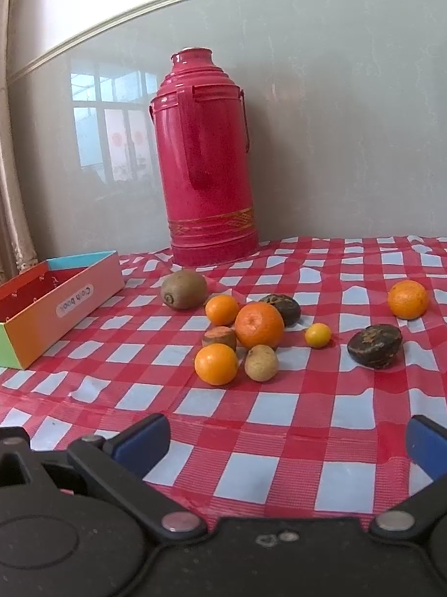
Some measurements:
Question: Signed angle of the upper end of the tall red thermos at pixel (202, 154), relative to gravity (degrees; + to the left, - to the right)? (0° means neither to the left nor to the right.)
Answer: 0

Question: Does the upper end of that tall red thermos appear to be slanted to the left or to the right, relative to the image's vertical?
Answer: left

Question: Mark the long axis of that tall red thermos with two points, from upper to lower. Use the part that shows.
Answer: (189, 47) and (219, 263)

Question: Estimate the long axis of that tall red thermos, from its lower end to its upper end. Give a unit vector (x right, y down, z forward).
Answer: x=-0.18, y=-0.91, z=-0.38

